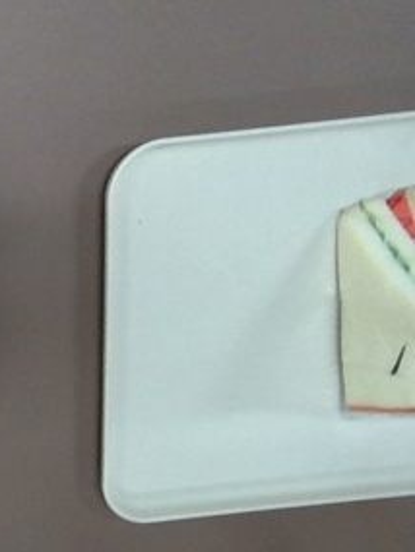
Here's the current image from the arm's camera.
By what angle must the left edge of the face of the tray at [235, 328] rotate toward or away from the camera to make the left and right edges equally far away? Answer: turn it away from the camera by 31°
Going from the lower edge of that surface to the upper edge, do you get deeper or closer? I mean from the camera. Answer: closer
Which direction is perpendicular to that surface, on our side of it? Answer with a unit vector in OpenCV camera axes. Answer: [0.47, 0.22, -0.85]
